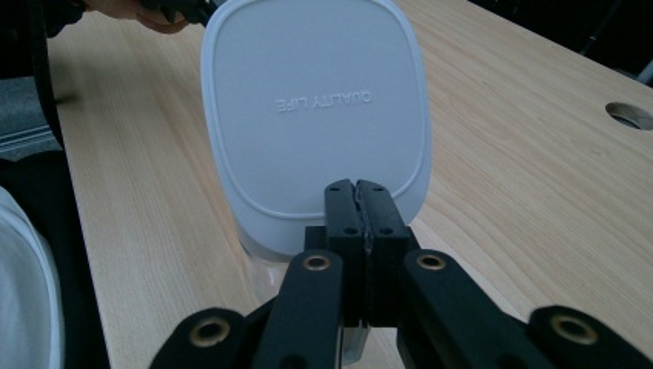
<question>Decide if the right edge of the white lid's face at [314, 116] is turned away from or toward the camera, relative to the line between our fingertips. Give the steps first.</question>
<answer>Normal (right, down, forward): (0.21, 0.18, -0.96)
Line between the fingertips: (1.00, 0.01, 0.01)
Result: away from the camera</answer>
